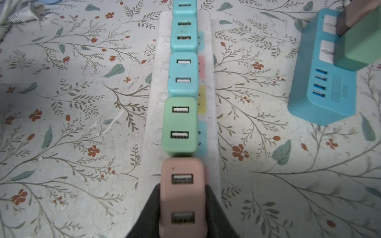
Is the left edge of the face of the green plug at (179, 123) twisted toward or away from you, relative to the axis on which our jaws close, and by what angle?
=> 1° away from me
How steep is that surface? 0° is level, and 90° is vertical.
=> 5°
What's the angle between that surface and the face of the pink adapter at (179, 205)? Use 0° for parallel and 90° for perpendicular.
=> 13°
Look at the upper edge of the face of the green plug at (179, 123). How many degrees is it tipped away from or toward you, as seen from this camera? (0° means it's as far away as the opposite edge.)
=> 23° away from me
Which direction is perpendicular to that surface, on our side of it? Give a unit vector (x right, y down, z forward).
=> (0.03, -0.42, -0.91)
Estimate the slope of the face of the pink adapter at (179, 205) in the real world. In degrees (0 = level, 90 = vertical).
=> 8°
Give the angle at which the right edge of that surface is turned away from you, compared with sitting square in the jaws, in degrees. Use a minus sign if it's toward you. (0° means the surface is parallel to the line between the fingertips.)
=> -1
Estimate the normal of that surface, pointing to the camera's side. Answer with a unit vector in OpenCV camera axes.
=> (0.05, -0.21, -0.98)
